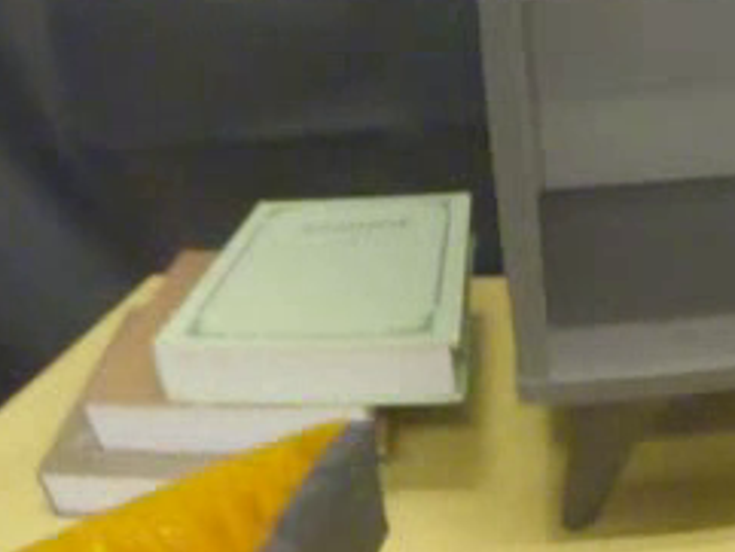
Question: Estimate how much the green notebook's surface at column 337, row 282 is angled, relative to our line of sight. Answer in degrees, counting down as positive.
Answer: -64

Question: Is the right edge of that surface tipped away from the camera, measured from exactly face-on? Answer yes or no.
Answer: No.

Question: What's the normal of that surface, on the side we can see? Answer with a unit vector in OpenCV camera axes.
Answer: [-0.12, -0.89, -0.44]

